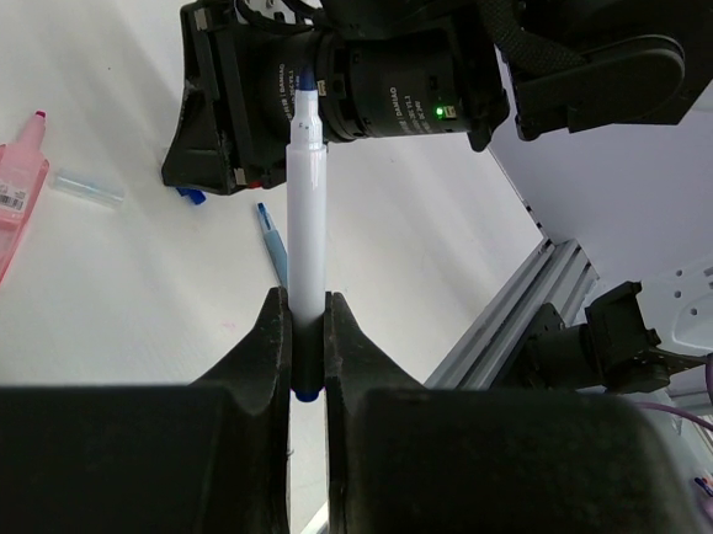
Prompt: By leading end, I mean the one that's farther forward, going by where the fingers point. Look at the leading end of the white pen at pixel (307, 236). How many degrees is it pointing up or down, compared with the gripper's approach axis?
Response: 58° up.

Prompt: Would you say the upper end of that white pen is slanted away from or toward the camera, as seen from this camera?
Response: Toward.

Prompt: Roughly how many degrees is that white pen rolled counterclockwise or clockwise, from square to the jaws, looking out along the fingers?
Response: 0°.

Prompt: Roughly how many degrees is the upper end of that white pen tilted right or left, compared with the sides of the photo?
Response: 0°.

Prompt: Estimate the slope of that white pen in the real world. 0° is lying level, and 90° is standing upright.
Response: 36°.

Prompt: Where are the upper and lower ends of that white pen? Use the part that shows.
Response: (306, 70) and (307, 401)

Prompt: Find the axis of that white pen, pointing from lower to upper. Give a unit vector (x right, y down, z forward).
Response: [0.03, -0.94, -0.35]

